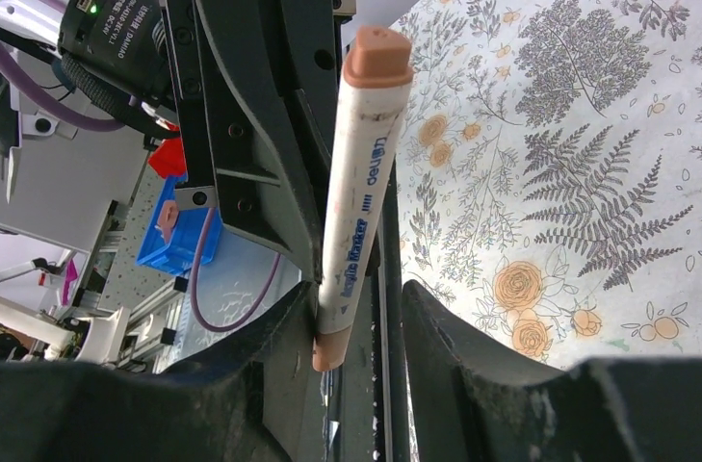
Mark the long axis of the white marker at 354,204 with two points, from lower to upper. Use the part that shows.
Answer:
326,372 and 384,28
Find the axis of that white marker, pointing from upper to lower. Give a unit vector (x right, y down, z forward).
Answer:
[-0.12, 0.70, 0.70]
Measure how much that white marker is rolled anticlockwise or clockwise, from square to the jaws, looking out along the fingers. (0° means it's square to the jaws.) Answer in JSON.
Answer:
{"direction": "clockwise", "degrees": 8}
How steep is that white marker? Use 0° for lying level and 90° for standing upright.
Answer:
36°.
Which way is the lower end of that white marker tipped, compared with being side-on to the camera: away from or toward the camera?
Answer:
Away.
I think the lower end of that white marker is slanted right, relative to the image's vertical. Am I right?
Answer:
No.
